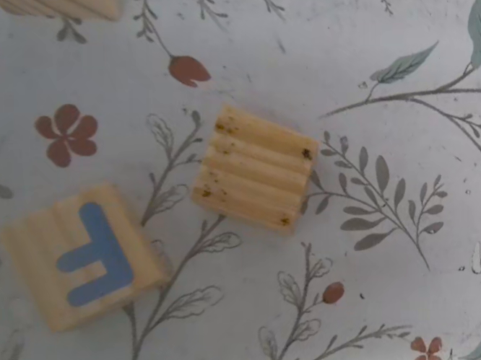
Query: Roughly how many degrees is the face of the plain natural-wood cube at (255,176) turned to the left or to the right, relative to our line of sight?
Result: 7° left
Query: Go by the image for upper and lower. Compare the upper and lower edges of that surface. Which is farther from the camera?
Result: Upper
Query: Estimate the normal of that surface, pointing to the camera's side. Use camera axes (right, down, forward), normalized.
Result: (-0.14, -0.21, -0.97)
